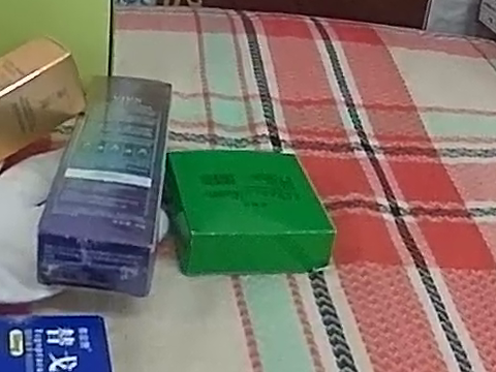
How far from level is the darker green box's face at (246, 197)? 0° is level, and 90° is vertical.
1°
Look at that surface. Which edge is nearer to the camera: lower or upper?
lower
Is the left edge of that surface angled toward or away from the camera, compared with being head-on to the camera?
toward
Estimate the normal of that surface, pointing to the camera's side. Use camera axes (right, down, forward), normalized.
(0.17, -0.81, -0.56)
